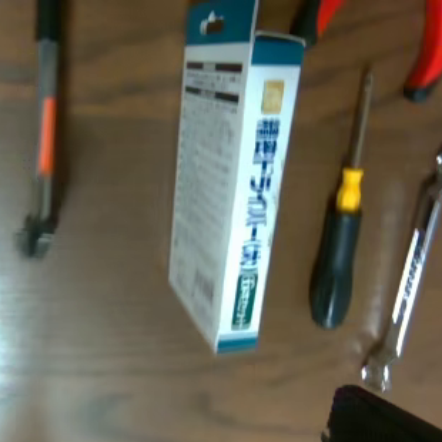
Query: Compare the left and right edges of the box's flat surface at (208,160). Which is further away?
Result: left
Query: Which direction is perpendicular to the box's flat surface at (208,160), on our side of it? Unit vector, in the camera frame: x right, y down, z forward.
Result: x=-0.92, y=0.04, z=-0.40
